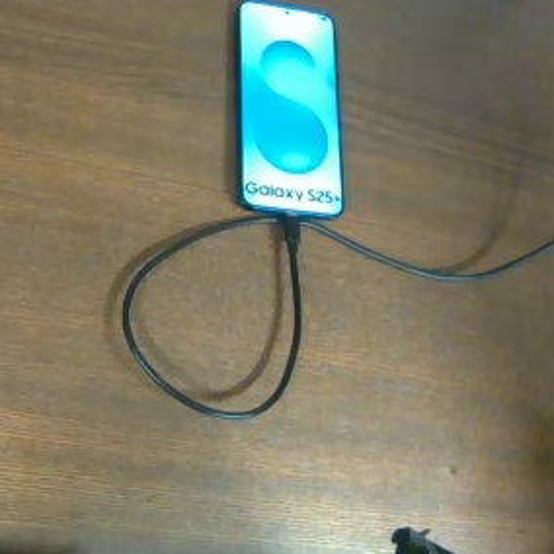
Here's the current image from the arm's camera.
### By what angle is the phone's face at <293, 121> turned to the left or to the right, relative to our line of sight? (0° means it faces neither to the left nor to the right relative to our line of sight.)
To the right by 30 degrees.

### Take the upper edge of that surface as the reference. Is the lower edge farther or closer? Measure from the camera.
Closer.

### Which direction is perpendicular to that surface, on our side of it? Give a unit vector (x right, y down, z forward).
(0.44, -0.28, -0.85)

